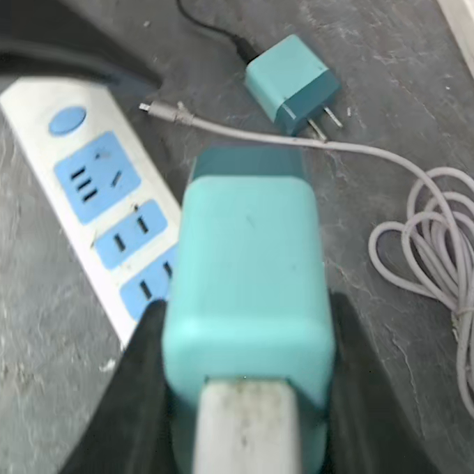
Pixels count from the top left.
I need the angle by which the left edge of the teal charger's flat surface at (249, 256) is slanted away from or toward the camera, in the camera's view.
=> Toward by 1 degree
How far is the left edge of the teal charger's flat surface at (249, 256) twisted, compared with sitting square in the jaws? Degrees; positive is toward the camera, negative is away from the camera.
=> 0
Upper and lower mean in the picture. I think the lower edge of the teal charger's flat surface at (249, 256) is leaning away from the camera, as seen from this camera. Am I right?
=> No
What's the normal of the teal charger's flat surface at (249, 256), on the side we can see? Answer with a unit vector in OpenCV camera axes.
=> (0.00, -0.66, -0.75)
